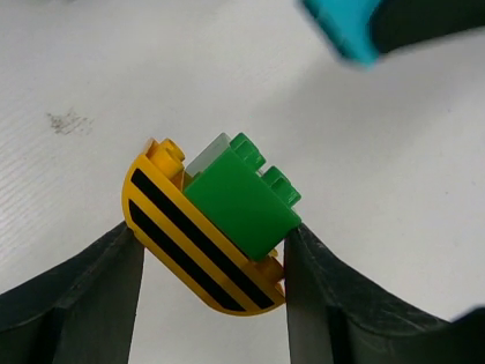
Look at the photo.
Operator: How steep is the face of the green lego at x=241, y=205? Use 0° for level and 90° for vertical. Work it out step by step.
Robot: Normal (right, down, forward): x=0.06, y=0.26, z=-0.96
Up: x=0.36, y=-0.14, z=-0.92
Result: 29°.
